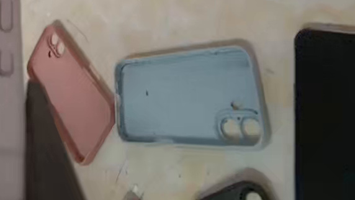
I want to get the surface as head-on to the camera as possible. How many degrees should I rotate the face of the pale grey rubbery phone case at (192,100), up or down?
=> turn it 6° down
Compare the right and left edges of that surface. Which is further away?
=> left
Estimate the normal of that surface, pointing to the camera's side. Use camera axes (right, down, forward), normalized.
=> x=-0.56, y=-0.09, z=-0.82
